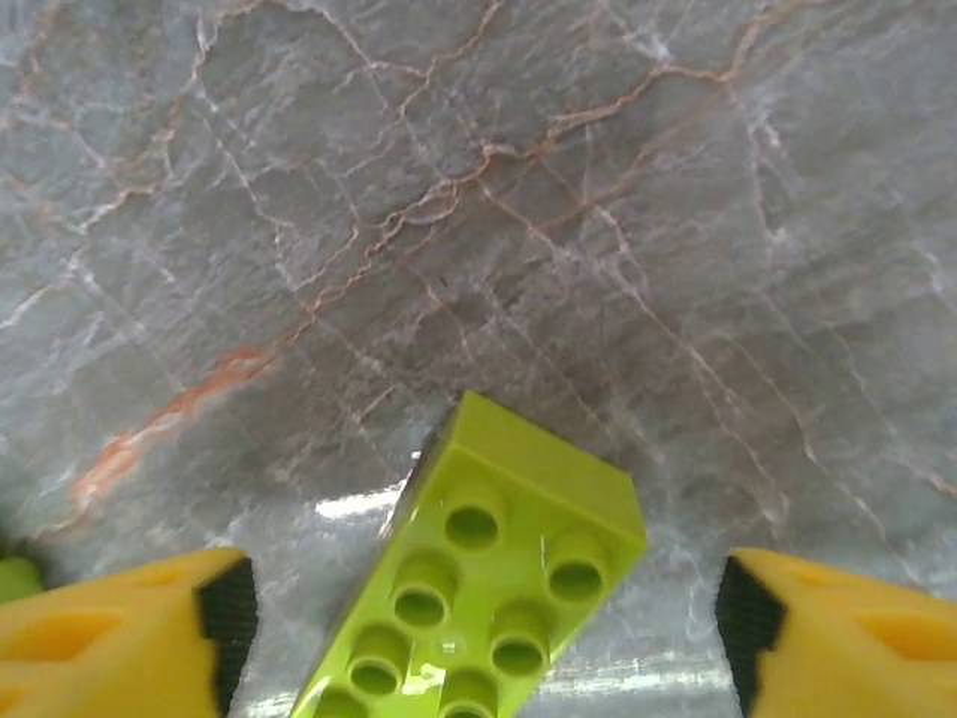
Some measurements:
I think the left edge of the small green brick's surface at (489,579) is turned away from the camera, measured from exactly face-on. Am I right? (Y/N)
Y
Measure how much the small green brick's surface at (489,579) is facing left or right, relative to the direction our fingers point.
Left by 7 degrees.
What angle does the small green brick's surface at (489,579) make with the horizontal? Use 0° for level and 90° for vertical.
1 degree.
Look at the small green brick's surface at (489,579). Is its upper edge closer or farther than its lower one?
Closer.
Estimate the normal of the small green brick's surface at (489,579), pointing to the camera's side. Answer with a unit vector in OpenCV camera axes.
(-0.13, 0.32, -0.94)
